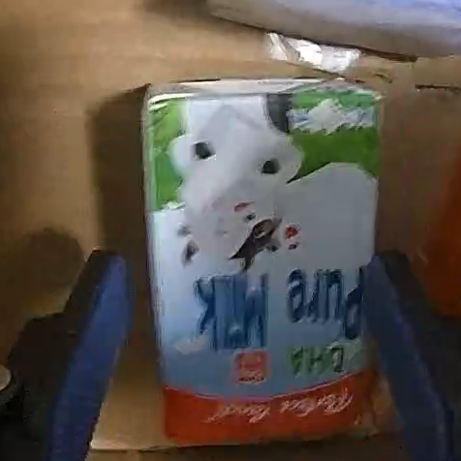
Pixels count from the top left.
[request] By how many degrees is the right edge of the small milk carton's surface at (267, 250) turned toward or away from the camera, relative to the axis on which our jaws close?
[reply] 7 deg away
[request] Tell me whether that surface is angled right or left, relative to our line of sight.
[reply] right
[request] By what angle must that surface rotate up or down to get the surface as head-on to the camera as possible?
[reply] turn it 26 deg up
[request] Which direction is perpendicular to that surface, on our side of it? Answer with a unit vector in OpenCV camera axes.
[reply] x=0.11, y=0.40, z=-0.91
